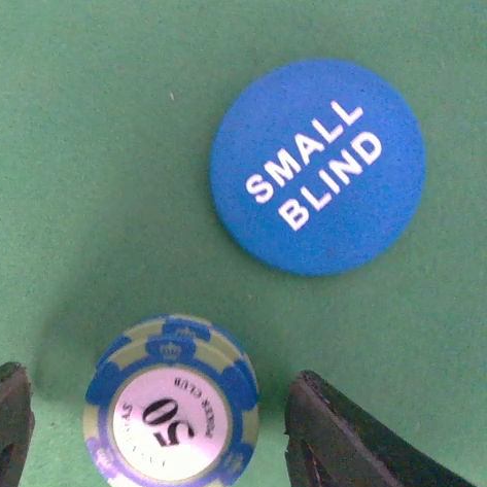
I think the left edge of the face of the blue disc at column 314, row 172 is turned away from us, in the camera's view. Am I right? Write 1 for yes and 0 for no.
0
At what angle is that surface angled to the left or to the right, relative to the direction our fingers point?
Left by 3°
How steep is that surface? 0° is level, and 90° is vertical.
1°
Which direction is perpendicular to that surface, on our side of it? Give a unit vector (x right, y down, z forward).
x=0.14, y=0.05, z=-0.99
